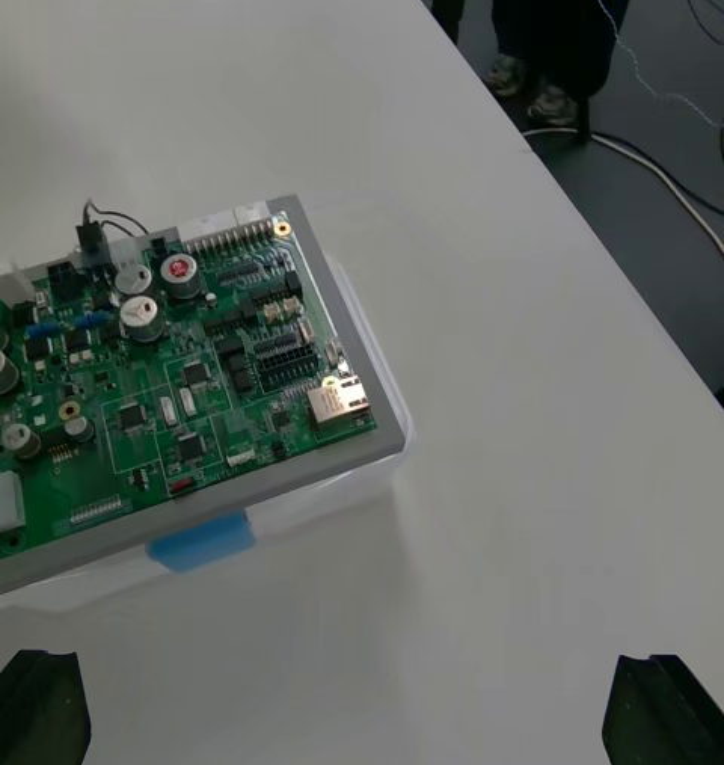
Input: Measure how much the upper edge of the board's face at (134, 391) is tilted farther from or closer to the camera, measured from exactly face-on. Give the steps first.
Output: Normal (right, down, forward): [0.02, -0.44, -0.90]
Result: 26° farther
